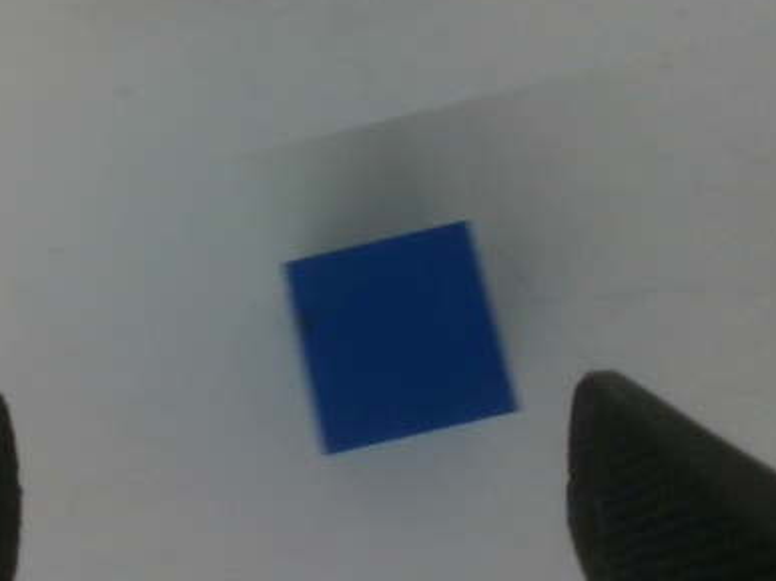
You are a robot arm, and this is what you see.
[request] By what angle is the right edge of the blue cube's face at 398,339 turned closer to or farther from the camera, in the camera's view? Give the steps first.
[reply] Normal (right, down, forward): [0.05, -0.23, -0.97]
Result: 3° farther
